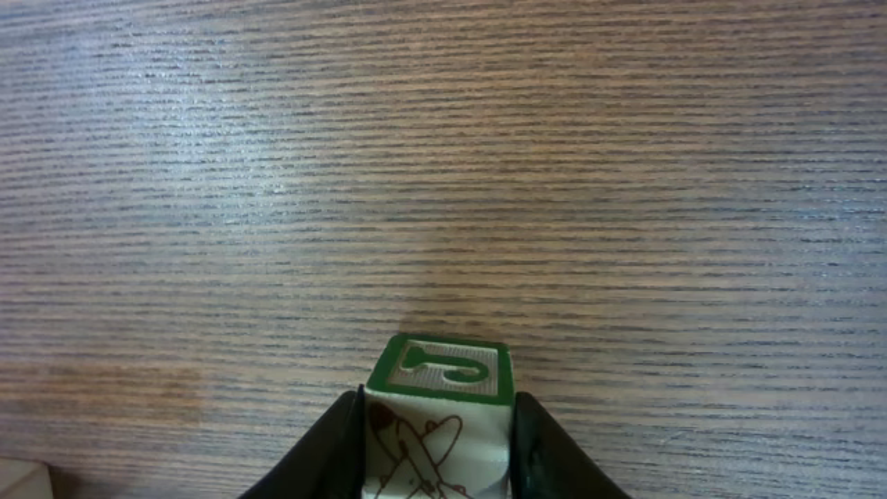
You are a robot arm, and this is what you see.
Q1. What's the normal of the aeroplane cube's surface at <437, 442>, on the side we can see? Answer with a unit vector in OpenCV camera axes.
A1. x=-0.06, y=0.16, z=-0.98

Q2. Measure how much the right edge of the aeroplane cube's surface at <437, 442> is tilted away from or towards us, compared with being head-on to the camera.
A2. 5° towards

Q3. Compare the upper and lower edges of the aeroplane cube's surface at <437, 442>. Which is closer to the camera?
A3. upper

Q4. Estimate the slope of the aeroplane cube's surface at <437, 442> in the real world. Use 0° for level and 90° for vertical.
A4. 3°

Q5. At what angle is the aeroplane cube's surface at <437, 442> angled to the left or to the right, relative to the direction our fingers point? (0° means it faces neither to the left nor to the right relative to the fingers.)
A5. 4° left

